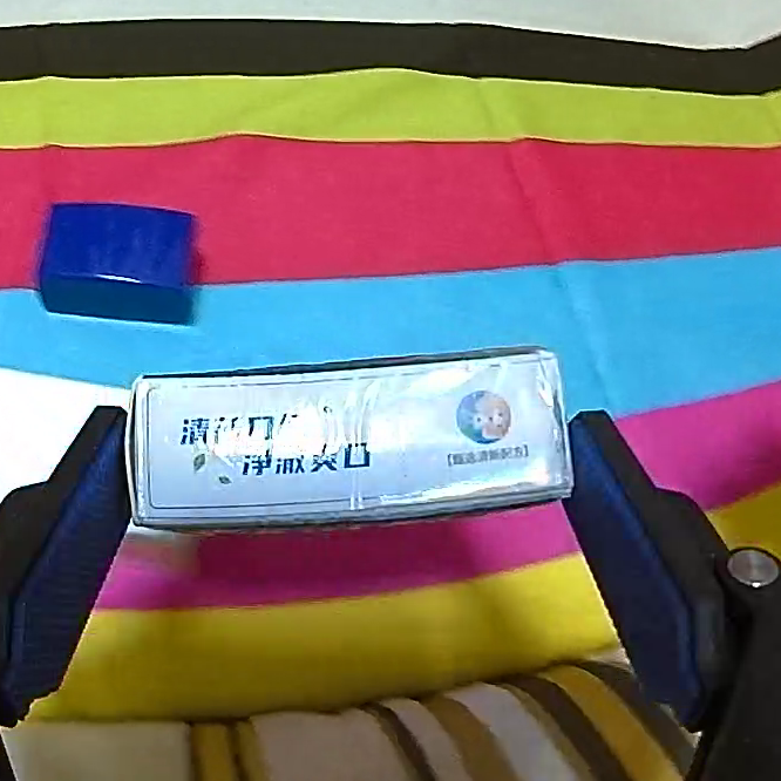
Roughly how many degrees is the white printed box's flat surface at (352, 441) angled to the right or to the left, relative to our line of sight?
2 degrees to the right
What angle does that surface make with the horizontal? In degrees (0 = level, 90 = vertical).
19 degrees
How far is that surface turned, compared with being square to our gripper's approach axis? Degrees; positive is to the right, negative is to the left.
1
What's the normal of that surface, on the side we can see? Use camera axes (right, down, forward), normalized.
x=0.08, y=-0.16, z=-0.98
